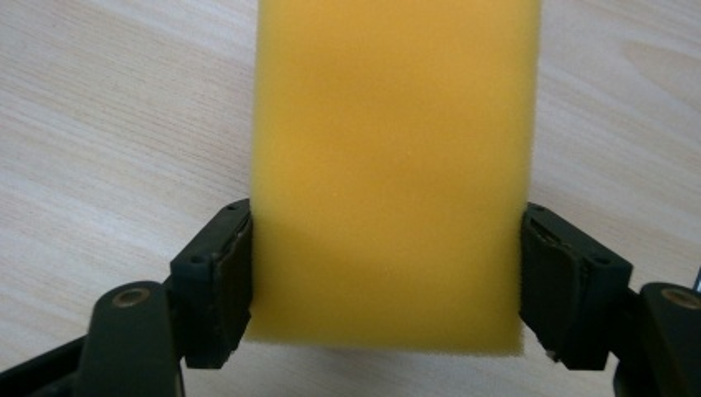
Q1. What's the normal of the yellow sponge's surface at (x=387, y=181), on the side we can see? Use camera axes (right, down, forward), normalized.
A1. x=-0.04, y=0.03, z=-1.00

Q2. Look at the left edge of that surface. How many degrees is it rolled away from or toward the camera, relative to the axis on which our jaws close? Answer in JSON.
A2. {"direction": "away", "degrees": 3}

